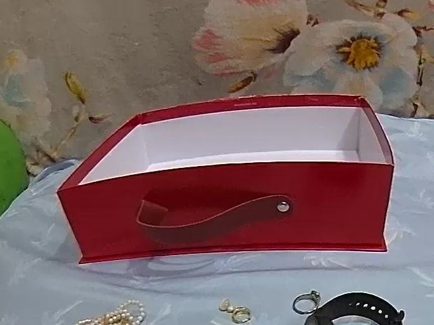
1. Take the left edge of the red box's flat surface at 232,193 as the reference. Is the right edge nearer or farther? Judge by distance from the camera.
nearer
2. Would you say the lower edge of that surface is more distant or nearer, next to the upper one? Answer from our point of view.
more distant
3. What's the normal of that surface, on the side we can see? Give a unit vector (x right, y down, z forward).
(-0.19, 0.40, -0.89)
